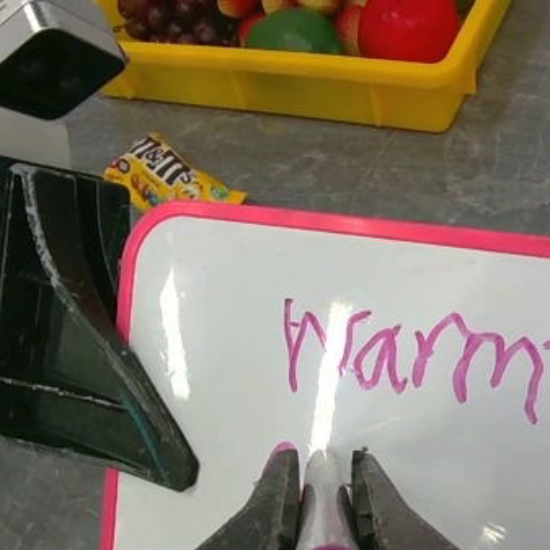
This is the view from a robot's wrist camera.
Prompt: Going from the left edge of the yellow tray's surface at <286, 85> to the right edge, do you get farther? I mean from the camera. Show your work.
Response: Normal (right, down, forward): [-0.39, 0.85, -0.34]
Result: no

